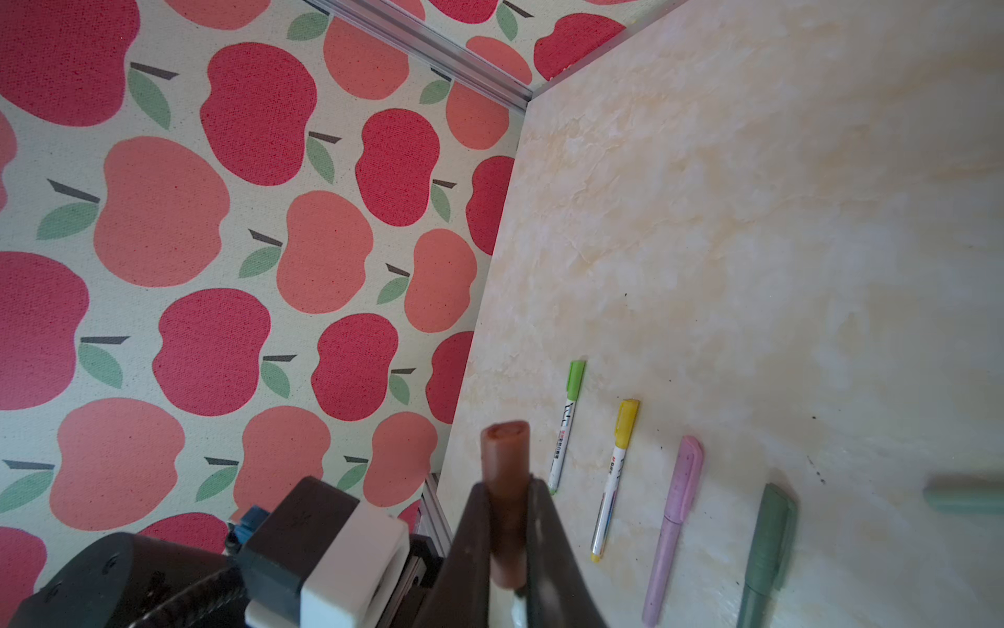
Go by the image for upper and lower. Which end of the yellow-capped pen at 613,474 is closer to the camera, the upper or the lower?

Upper.

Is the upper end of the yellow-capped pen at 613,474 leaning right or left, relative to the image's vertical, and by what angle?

Right by 12 deg.

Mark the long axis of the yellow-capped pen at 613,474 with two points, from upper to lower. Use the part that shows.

630,397 and 594,562

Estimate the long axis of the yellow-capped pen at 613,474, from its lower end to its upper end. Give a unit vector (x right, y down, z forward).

x=0.21, y=-0.97, z=-0.08

